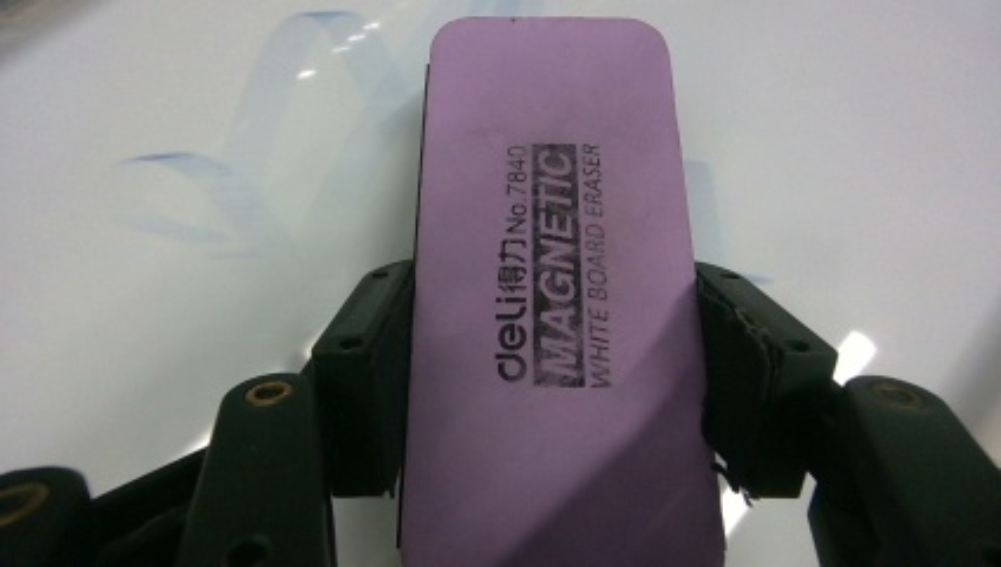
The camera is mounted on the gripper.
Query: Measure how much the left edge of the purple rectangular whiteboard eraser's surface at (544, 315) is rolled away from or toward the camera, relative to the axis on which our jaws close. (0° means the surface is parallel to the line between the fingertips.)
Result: 0°
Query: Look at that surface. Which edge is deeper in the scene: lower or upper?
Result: upper
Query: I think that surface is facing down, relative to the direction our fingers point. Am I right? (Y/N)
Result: N
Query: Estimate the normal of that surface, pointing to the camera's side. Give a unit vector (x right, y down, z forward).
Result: [0.01, -0.27, -0.96]
